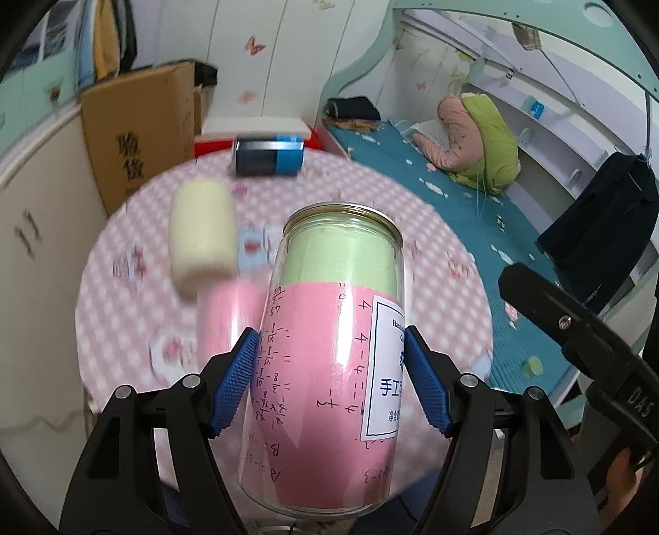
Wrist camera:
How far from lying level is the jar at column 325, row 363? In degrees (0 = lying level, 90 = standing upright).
12 degrees

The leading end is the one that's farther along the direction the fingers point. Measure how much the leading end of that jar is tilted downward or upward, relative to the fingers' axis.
Upward by 45 degrees

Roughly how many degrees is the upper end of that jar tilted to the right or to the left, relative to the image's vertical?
To the right by 8 degrees

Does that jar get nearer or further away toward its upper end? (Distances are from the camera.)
Further away

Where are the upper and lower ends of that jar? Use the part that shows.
column 346, row 202 and column 302, row 518

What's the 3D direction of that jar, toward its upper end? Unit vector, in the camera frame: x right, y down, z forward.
[0.13, -0.86, 0.49]

